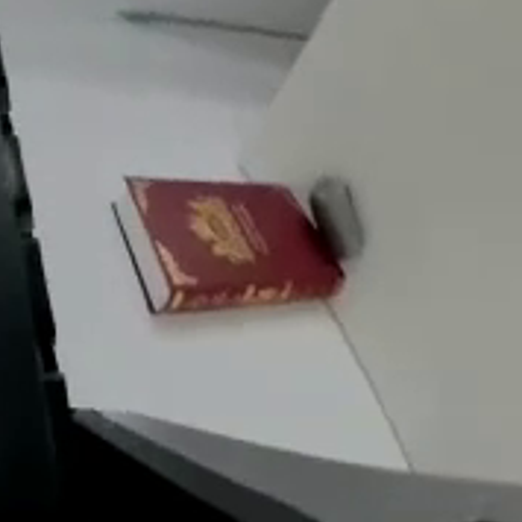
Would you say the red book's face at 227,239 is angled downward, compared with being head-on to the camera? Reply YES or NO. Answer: NO
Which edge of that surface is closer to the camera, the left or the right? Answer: Left.
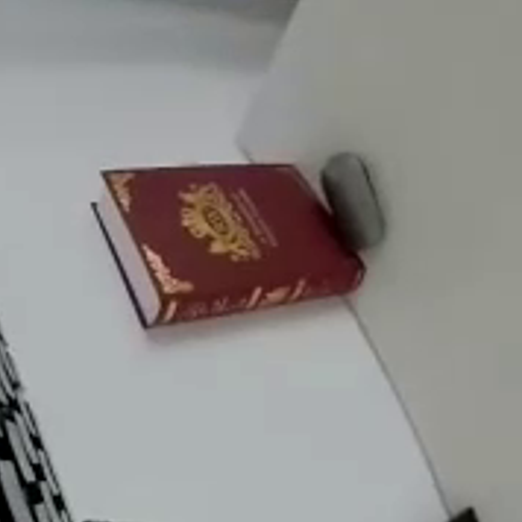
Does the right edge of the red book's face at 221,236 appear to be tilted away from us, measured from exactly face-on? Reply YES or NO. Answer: YES
